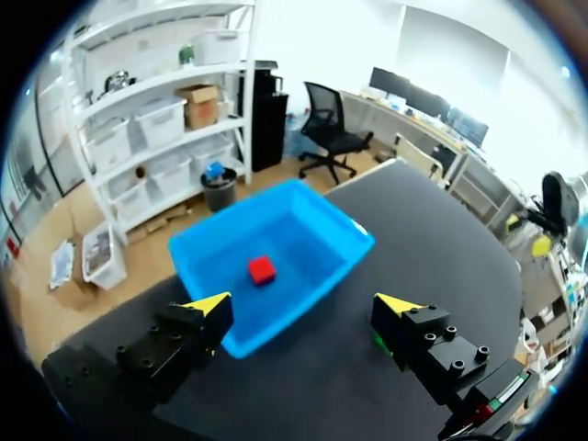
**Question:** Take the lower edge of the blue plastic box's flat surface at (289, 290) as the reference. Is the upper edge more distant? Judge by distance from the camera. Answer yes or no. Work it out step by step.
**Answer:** Normal (right, down, forward): x=0.14, y=-0.66, z=-0.74
Result: yes

